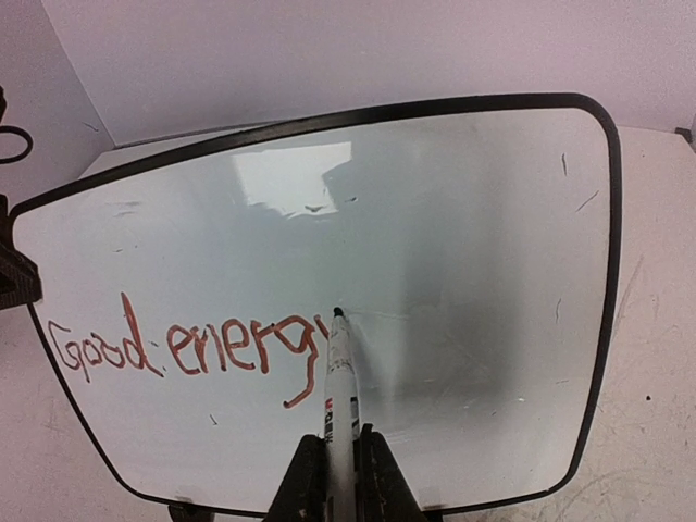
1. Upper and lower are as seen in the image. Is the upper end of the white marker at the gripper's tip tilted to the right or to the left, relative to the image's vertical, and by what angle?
left by 1 degree
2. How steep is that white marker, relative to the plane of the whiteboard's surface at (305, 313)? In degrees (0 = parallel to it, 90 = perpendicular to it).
83 degrees
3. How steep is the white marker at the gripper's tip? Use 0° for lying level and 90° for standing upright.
30 degrees
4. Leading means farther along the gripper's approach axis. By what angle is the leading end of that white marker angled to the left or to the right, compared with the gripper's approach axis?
0 degrees
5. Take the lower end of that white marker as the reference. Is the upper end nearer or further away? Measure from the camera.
further away
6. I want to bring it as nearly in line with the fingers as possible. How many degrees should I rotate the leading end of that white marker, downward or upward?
turn it up by 8 degrees
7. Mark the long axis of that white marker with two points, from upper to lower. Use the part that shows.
(339, 308) and (342, 521)
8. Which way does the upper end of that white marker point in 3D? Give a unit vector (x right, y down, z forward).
(-0.03, -0.31, 0.95)
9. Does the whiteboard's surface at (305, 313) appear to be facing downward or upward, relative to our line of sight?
down
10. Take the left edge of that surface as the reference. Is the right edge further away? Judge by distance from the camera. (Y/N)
N
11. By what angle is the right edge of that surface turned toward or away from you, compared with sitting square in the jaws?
toward by 6 degrees
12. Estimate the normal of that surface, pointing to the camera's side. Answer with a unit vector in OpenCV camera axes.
(-0.09, 0.29, -0.95)
